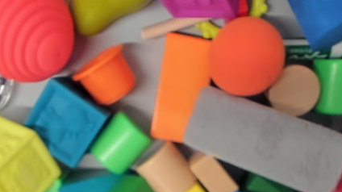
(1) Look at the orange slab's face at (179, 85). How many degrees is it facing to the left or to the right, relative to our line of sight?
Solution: 2° to the left.
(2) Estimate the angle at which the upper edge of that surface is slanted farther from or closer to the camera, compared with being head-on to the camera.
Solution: 3° closer to the camera.
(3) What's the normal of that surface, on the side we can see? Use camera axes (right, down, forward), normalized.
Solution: (-0.06, 0.08, -0.99)
